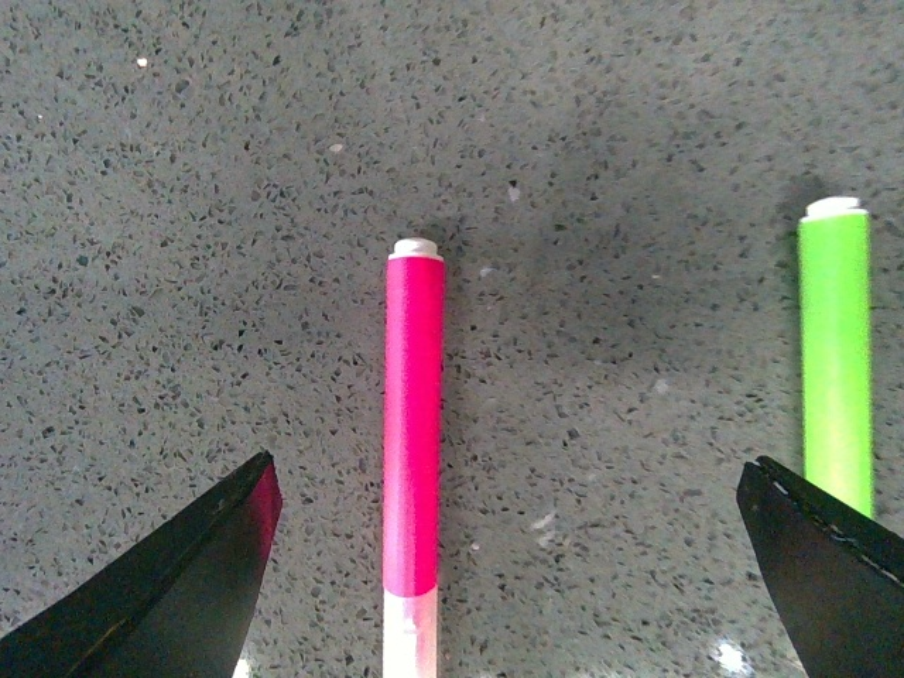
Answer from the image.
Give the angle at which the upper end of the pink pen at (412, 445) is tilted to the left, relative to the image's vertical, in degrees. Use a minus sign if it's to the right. 0
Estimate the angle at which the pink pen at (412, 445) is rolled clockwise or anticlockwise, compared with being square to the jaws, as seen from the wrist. 1° anticlockwise
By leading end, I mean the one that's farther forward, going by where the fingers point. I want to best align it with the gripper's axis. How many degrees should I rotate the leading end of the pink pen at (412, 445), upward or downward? Turn it 60° down
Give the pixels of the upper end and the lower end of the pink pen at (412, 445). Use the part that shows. (414, 239) and (411, 677)
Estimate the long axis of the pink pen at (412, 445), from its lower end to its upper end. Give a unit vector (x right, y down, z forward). (0.01, -1.00, 0.01)
